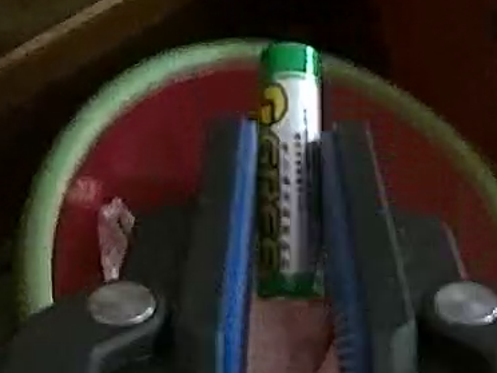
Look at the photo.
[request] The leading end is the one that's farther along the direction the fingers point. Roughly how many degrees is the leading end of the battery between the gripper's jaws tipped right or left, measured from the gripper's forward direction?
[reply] 1 deg right
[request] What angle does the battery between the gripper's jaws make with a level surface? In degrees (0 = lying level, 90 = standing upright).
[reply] 7 deg
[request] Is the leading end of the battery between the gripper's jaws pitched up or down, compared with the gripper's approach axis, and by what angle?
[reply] 30 deg up
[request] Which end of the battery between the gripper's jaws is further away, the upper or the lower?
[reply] The upper end
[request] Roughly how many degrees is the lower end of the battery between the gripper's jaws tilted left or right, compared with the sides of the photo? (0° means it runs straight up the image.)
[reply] 1 deg left
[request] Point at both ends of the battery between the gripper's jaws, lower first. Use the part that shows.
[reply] (285, 297) and (288, 42)
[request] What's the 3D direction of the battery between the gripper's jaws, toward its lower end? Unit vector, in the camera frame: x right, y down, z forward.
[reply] x=-0.04, y=0.89, z=-0.45
